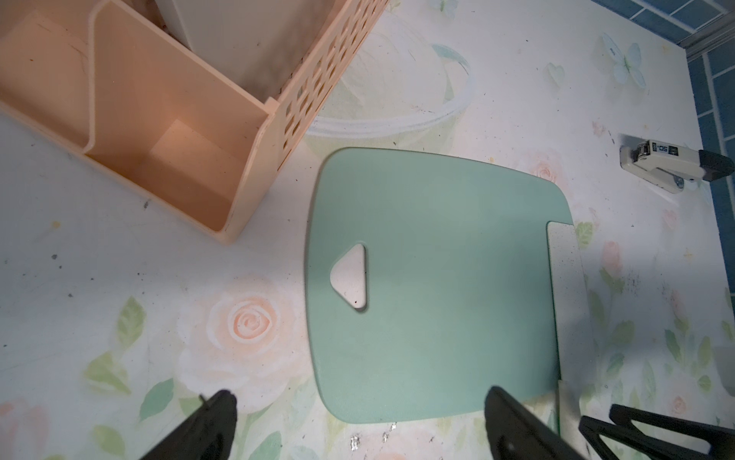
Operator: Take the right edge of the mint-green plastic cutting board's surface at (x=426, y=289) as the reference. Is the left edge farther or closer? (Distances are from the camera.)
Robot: closer
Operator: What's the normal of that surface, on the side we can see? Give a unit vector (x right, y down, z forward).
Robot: x=0.33, y=-0.16, z=-0.93
